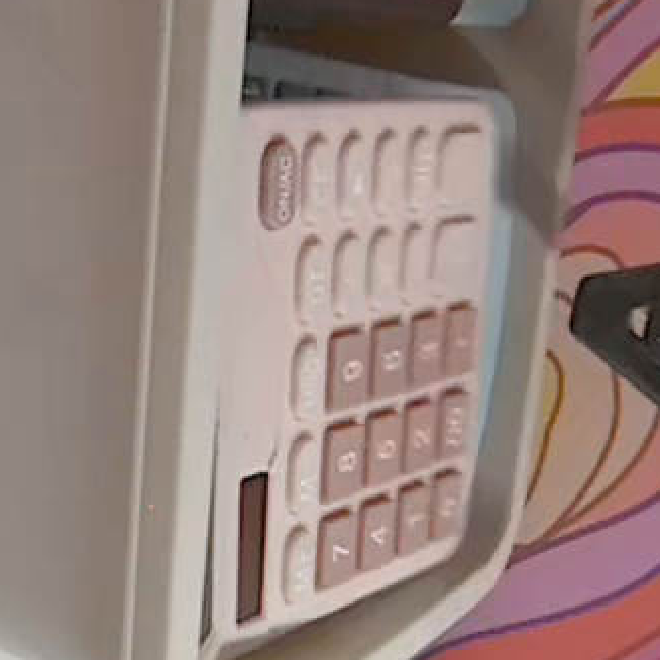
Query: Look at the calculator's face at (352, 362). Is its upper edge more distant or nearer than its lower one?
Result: Nearer.
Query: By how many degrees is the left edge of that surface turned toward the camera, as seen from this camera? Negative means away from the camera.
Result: 62
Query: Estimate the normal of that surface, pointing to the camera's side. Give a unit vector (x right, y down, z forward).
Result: x=0.87, y=0.12, z=-0.48
